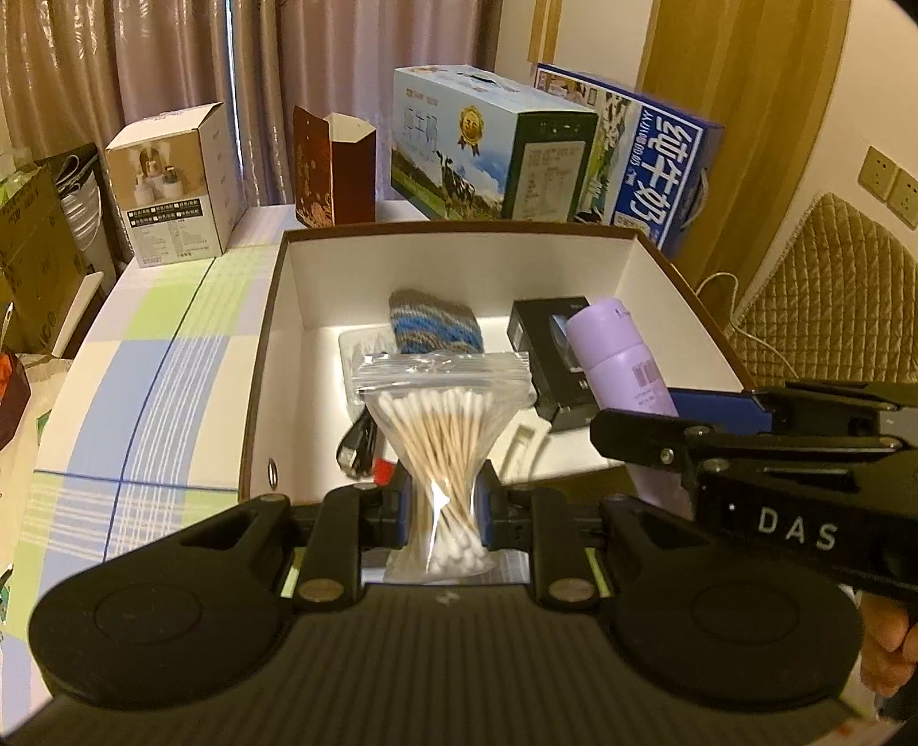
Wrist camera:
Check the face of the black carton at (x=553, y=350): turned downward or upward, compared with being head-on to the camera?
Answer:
up
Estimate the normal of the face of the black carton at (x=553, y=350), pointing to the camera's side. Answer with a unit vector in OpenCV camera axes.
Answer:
[0.03, -0.63, -0.77]
